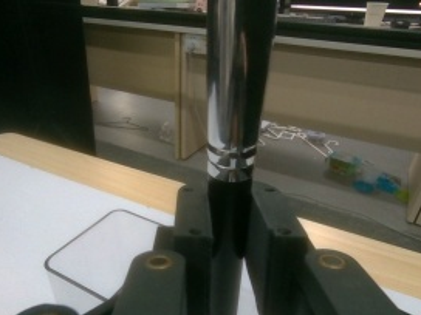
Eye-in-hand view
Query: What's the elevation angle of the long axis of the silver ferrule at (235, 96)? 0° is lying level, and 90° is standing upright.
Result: 85 degrees
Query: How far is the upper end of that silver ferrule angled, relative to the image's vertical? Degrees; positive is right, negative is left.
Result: 4
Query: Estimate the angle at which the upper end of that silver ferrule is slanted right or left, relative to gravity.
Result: 4 degrees left
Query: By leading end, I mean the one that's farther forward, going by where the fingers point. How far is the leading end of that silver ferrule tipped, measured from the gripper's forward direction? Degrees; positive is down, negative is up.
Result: 73
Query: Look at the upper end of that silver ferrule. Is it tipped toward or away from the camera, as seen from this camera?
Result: Toward
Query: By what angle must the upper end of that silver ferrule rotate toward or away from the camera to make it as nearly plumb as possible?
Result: Turn it 4 degrees away from the camera
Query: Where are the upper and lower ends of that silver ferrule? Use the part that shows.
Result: (241, 0) and (230, 180)
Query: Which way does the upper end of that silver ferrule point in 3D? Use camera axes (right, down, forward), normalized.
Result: [0.02, -0.87, -0.50]
